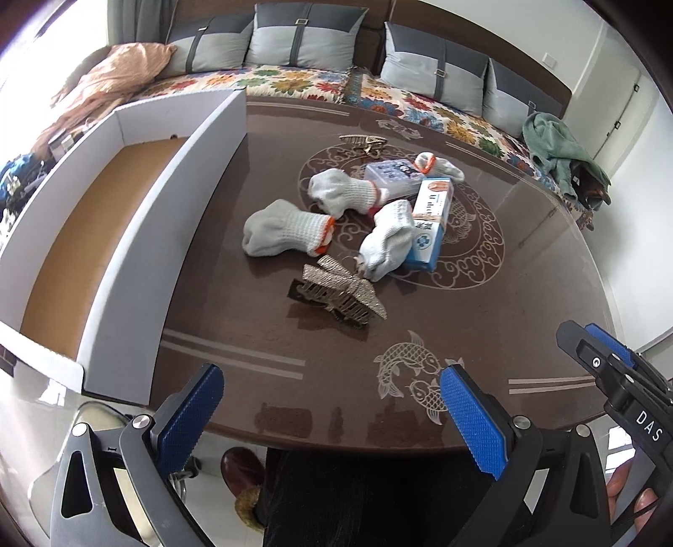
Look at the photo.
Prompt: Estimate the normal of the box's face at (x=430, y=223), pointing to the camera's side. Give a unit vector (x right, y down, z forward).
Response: [-0.52, -0.49, -0.70]

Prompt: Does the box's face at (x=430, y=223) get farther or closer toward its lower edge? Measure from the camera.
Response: closer

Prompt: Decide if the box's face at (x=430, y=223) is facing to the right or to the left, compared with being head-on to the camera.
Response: left

